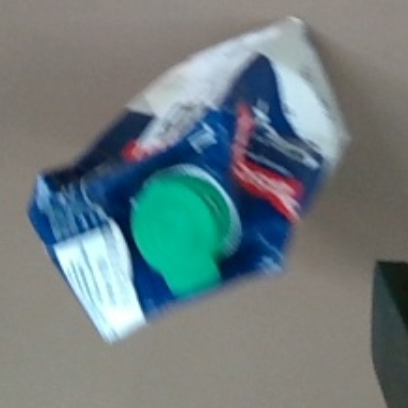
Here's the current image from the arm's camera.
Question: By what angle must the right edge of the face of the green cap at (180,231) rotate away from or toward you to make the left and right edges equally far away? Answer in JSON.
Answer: {"turn": "away", "degrees": 21}

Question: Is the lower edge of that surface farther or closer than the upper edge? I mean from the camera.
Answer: farther

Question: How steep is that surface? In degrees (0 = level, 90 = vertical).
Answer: 2°

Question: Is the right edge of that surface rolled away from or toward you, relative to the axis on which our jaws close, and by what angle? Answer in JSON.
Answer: {"direction": "toward", "degrees": 18}

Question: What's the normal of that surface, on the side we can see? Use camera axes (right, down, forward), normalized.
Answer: x=-0.31, y=0.28, z=-0.91

